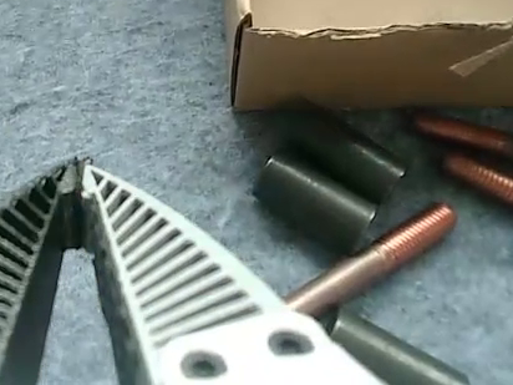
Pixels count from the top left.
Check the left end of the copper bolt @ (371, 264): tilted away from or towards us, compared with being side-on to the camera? towards
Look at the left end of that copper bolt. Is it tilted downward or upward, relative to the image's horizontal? down
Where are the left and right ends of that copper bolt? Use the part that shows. (293, 313) and (454, 212)
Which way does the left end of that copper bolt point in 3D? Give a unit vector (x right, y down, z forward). [-0.82, 0.48, -0.33]
